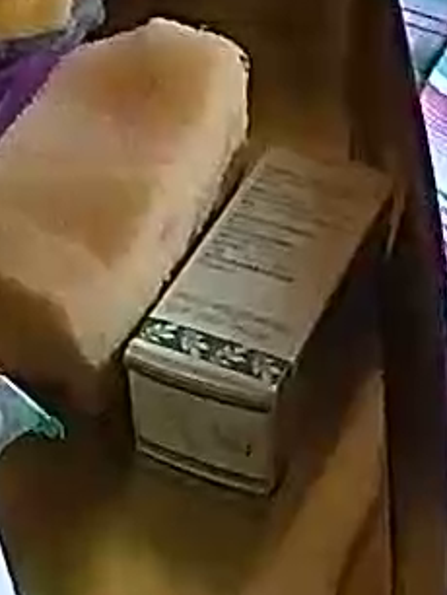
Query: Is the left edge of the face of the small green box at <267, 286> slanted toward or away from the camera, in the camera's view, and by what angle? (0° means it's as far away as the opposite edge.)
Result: Toward by 2°
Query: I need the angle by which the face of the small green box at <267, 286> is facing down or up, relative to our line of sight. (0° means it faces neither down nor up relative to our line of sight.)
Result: Up by 46°
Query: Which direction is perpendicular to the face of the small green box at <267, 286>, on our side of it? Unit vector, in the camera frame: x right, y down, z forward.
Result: [0.00, -0.71, -0.70]
